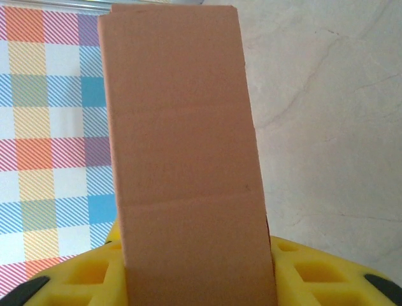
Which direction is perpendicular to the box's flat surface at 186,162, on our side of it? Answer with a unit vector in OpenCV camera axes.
(0.07, -0.05, -1.00)
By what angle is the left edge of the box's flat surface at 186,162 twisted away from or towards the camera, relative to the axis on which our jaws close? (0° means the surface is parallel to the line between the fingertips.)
5 degrees towards
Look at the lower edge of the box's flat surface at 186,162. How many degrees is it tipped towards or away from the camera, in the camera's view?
1 degree towards
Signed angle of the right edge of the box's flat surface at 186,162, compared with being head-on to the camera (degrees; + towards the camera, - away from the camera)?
-1
